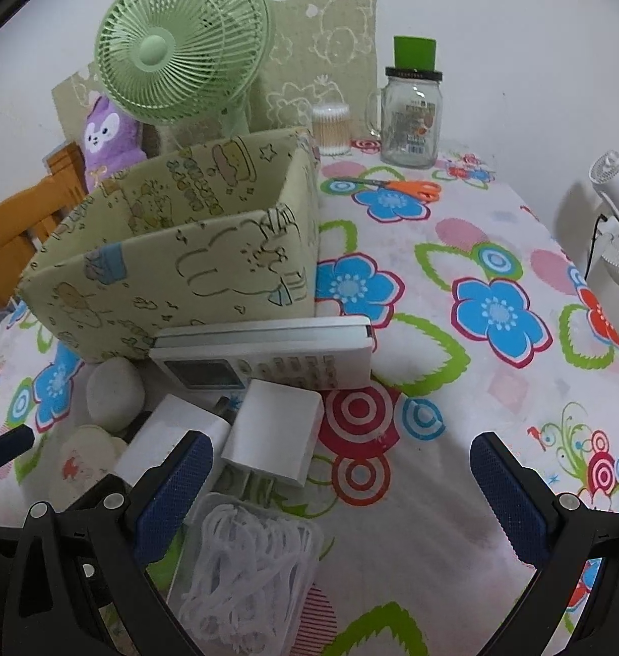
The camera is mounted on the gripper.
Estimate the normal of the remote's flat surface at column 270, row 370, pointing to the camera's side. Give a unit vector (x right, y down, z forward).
[-0.07, 0.77, -0.64]
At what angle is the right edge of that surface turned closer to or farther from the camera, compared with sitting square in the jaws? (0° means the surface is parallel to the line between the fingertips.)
0 degrees.
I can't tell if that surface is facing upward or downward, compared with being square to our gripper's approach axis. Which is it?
Downward.
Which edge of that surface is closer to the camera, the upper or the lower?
The upper edge.
